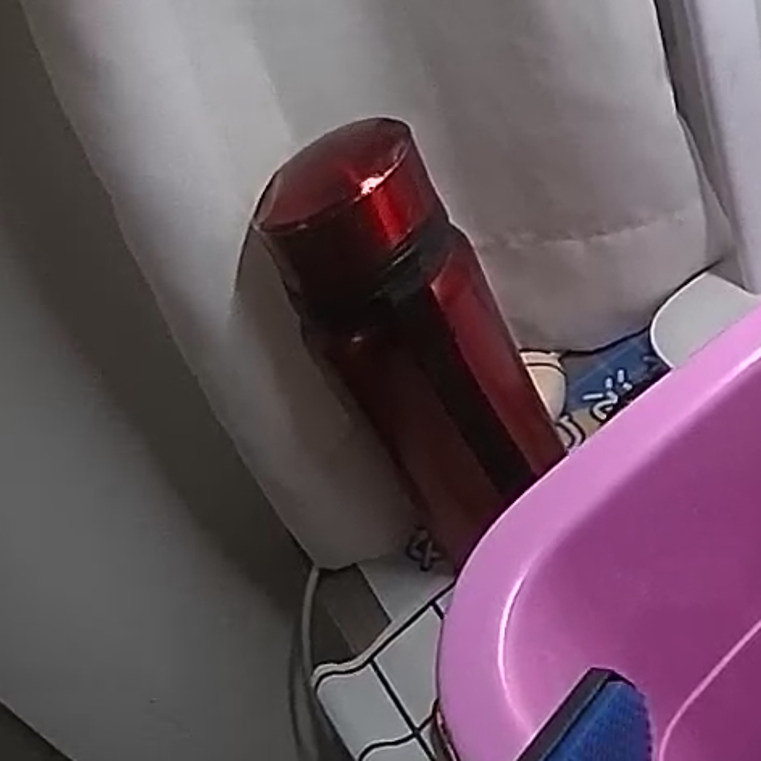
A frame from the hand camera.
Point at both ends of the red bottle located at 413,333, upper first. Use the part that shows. 318,138 and 523,521
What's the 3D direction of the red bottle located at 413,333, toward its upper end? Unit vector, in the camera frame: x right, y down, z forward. x=-0.49, y=-0.75, z=-0.45
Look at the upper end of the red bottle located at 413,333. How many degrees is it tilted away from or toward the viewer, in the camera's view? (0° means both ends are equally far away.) 27 deg toward
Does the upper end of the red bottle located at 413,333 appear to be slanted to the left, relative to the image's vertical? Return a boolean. true
